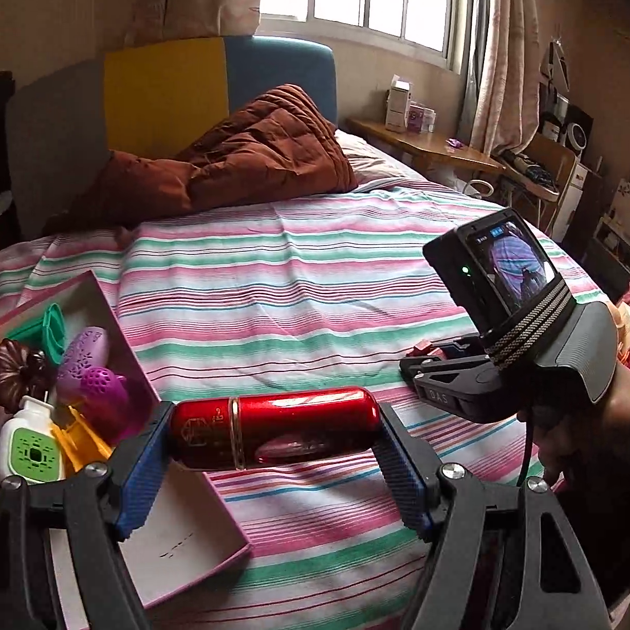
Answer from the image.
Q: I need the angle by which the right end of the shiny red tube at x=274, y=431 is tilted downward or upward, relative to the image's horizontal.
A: 6° up
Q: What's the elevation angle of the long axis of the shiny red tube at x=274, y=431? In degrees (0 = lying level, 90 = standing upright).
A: 3°
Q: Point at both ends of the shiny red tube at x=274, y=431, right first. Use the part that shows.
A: x=380, y=415 and x=166, y=438
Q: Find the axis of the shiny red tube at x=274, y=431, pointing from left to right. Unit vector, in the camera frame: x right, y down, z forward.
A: (0.97, -0.09, 0.21)
